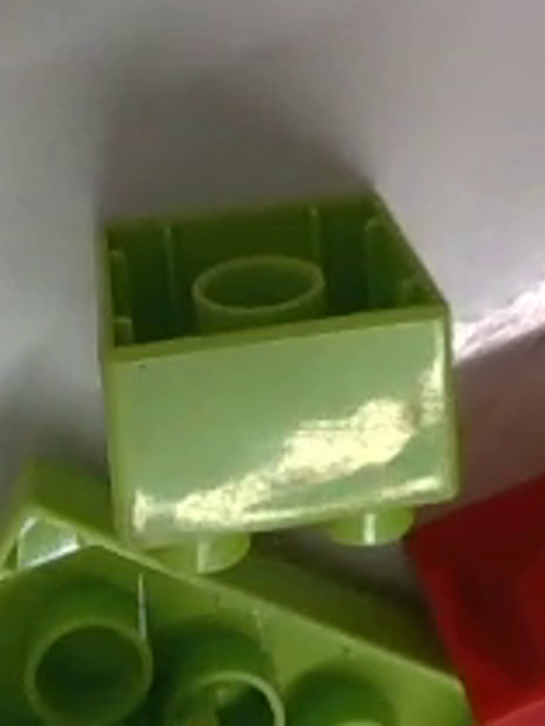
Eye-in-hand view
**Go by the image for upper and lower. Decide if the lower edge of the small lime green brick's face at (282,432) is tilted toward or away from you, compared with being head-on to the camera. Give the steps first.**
Normal (right, down, forward): (0.11, 0.41, -0.90)
Result: away

